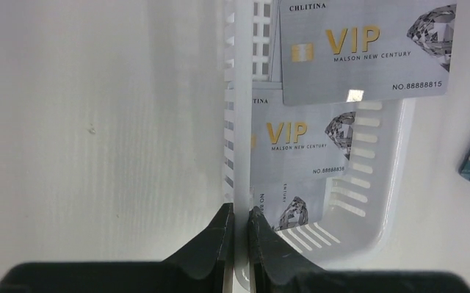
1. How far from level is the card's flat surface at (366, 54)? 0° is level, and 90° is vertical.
21°
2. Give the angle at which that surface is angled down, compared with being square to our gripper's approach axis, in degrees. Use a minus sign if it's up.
-35
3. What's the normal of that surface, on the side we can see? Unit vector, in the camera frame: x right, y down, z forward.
x=-0.12, y=0.15, z=-0.98
